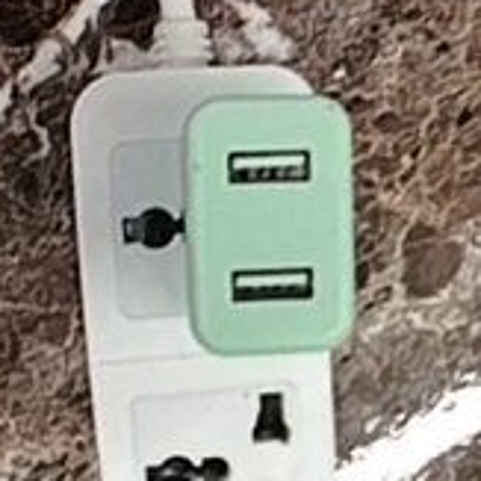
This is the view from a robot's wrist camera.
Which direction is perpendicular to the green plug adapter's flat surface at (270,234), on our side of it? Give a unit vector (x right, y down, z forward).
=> x=0.05, y=0.04, z=-1.00
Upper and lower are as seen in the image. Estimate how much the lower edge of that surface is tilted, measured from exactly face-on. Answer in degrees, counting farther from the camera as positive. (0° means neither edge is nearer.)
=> 2
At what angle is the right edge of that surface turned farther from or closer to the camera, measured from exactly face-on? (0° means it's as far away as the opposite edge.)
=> Farther by 5 deg
